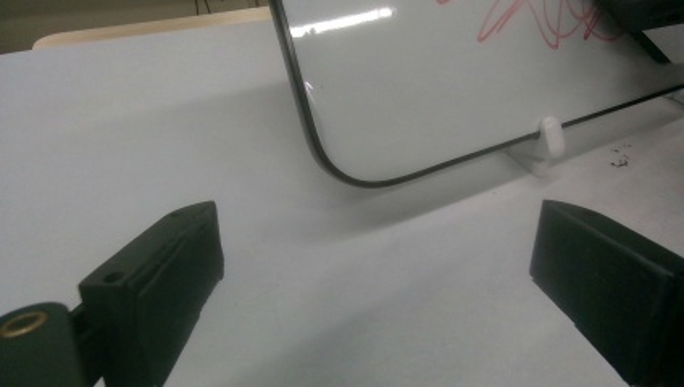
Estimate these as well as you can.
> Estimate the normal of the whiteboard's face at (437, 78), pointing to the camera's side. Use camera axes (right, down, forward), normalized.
[0.33, 0.05, -0.94]
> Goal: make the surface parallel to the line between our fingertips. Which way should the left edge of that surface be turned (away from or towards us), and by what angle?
Turn it away from us by 19 degrees.
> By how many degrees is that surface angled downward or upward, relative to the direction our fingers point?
Upward by 14 degrees.
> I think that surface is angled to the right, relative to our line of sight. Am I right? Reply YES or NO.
YES
